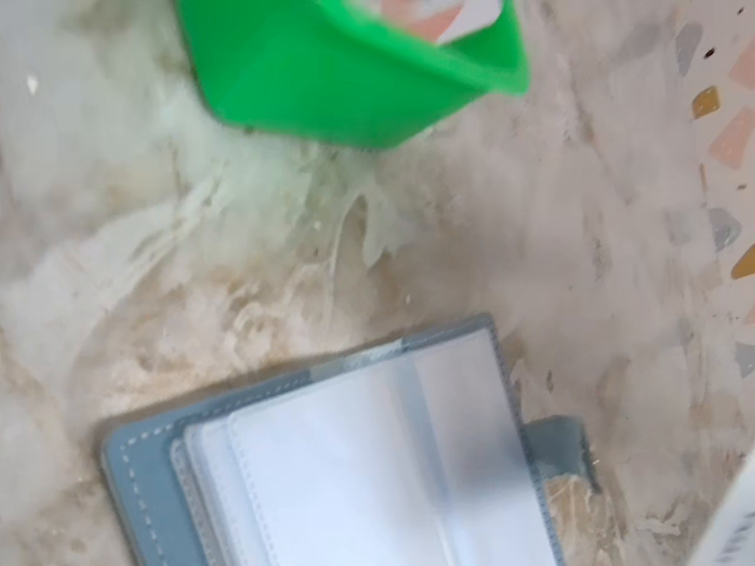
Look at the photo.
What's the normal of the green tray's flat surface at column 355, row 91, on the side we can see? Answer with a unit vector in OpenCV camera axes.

(0.15, 0.98, -0.11)

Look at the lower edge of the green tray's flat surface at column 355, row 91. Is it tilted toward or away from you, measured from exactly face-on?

Away from me

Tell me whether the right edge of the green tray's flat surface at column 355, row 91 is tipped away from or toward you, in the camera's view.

Away from me

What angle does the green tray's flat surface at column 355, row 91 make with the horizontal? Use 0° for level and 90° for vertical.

79°

